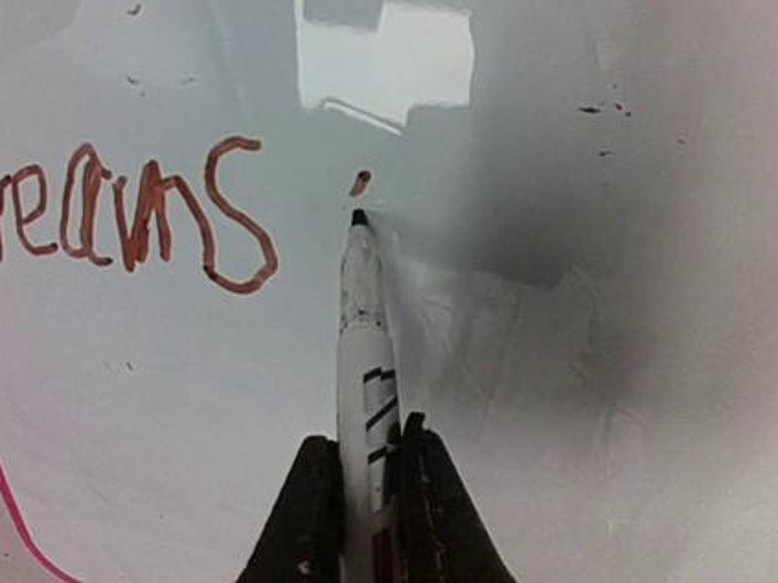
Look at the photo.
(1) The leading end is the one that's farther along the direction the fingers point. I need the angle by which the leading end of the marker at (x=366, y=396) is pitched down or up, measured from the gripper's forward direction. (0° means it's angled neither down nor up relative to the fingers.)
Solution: 1 degree down
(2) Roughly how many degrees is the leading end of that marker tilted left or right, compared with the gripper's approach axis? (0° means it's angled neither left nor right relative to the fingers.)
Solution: 2 degrees left
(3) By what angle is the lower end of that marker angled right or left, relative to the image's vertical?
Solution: 3 degrees right
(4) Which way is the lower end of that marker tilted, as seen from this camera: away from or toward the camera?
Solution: toward
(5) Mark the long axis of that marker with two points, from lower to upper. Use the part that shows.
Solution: (x=377, y=582) and (x=355, y=210)
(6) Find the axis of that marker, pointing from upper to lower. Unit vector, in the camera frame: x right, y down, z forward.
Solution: x=0.07, y=0.62, z=-0.78
